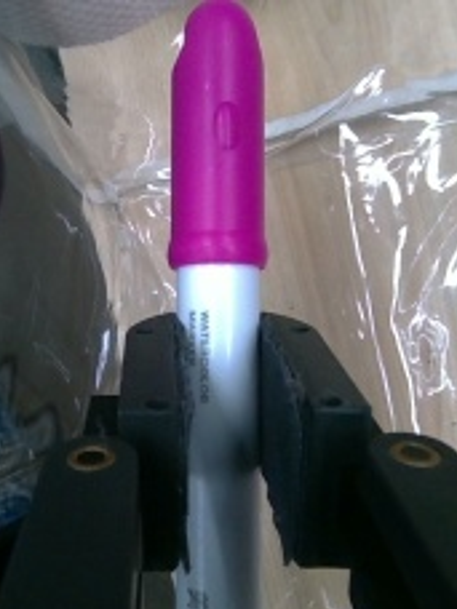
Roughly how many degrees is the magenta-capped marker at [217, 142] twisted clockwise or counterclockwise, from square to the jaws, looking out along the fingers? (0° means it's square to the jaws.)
0 degrees

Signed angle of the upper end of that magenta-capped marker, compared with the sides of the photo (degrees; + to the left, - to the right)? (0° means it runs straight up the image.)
0

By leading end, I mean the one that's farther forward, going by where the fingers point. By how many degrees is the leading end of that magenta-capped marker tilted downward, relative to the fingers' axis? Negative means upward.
-69

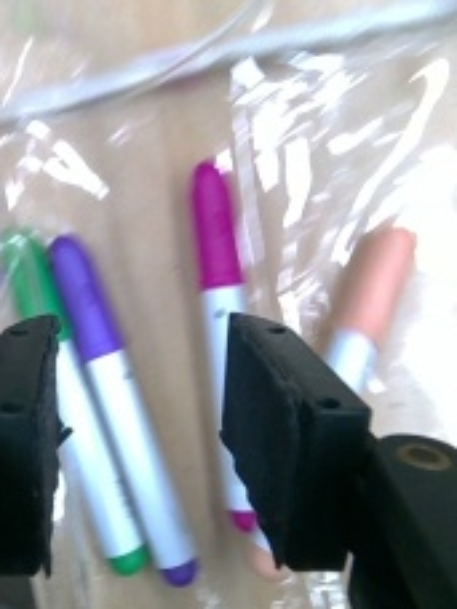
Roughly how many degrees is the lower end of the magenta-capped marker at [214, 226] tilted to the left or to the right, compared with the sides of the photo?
8 degrees right

